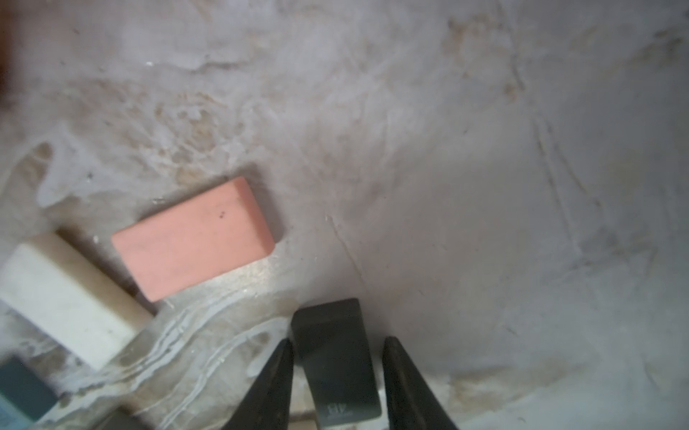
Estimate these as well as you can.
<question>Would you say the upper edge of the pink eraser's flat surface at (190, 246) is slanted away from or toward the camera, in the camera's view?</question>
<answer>toward</answer>
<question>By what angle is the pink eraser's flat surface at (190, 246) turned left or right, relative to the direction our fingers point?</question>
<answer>0°</answer>
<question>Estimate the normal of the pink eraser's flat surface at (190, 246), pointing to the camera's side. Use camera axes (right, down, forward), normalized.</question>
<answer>x=0.01, y=0.28, z=-0.96</answer>
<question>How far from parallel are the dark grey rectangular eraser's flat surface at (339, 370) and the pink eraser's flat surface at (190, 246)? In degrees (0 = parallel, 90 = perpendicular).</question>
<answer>2°</answer>
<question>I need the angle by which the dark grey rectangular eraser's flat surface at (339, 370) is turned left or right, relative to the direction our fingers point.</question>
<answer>left by 1°</answer>
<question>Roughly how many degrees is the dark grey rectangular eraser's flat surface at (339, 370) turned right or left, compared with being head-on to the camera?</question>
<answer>left by 2°</answer>
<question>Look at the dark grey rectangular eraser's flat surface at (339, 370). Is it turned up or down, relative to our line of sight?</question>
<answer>down</answer>
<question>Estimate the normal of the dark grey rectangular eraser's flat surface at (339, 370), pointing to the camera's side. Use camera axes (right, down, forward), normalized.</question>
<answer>x=0.00, y=0.24, z=-0.97</answer>
